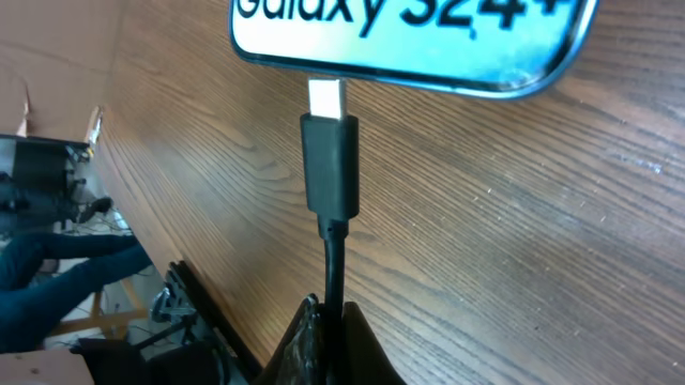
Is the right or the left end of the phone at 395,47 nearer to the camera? The right end.
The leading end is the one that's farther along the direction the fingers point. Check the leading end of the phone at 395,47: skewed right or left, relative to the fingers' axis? Left.
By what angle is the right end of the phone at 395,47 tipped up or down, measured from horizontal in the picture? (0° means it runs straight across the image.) Down by 3°.
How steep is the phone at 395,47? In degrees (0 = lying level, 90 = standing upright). 5°.
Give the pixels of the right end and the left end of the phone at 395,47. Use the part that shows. 581,56 and 229,40
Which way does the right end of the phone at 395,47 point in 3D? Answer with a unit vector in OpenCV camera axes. x=0.81, y=0.26, z=-0.52
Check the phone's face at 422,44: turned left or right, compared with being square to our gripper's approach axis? Left.
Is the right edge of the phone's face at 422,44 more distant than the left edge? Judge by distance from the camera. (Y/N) N
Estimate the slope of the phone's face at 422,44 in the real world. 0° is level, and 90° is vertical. 11°.
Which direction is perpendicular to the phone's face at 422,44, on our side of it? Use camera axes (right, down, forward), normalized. x=-0.57, y=0.17, z=-0.80
